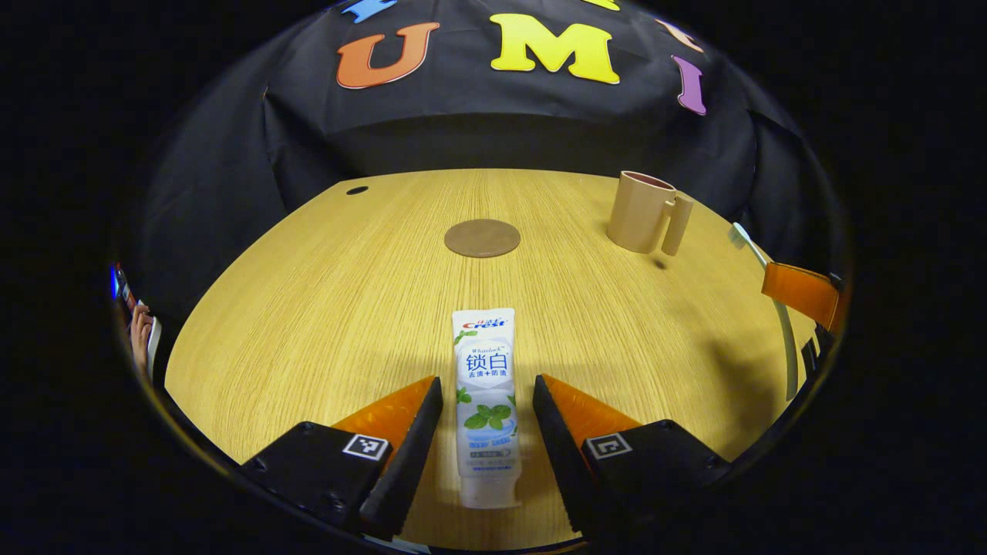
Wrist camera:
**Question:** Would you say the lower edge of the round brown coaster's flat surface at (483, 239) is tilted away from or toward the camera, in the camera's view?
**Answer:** toward

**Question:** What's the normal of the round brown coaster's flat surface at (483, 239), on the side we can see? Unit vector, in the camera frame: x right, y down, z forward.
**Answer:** x=0.02, y=-0.75, z=-0.66

